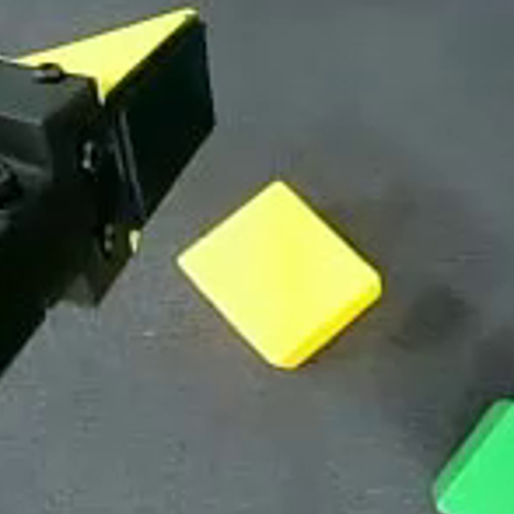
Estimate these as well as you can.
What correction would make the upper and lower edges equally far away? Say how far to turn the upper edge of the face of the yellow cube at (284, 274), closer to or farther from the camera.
turn it closer to the camera by 10 degrees
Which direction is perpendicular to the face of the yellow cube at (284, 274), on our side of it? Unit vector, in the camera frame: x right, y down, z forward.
x=-0.17, y=-0.19, z=-0.97
